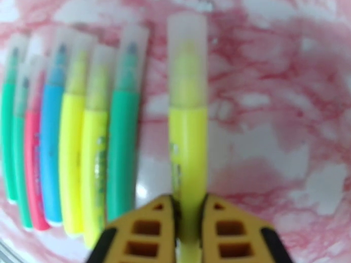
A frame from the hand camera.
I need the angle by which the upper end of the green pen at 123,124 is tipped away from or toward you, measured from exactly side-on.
toward me by 4°
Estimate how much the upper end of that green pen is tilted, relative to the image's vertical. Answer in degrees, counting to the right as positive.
4
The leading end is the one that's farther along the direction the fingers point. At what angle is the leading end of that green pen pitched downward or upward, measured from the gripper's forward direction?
upward by 59°
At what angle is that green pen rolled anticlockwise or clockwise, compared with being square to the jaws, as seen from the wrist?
clockwise by 6°
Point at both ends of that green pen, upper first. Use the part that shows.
136,25 and 121,221
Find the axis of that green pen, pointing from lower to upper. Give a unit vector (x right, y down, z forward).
x=0.09, y=-0.99, z=-0.07
